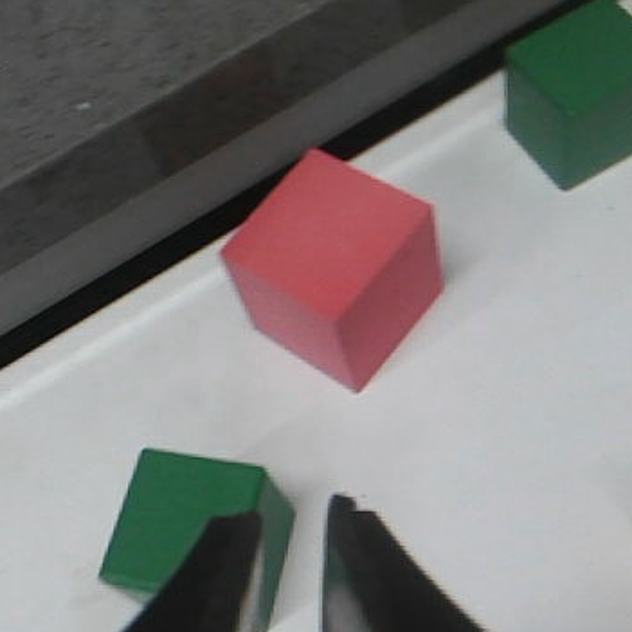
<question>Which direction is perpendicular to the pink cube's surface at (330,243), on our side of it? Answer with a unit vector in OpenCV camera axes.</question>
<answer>x=-0.20, y=-0.50, z=-0.84</answer>
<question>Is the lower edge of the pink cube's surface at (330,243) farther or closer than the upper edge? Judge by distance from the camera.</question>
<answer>Closer</answer>
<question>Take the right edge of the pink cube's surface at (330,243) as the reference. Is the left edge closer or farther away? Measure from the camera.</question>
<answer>Farther away</answer>
